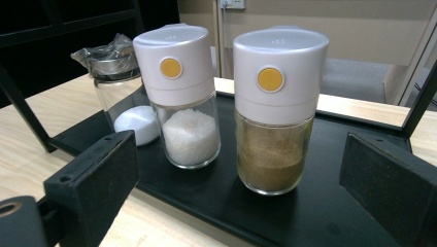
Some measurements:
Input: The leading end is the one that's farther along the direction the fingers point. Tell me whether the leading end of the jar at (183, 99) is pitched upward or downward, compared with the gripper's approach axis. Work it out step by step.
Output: Ends: lower (196, 168); upper (168, 25)
Axis, upper to lower (right, down, forward): [0.08, 0.80, 0.60]
Fingers: [-0.01, -0.31, 0.95]
Result: Down
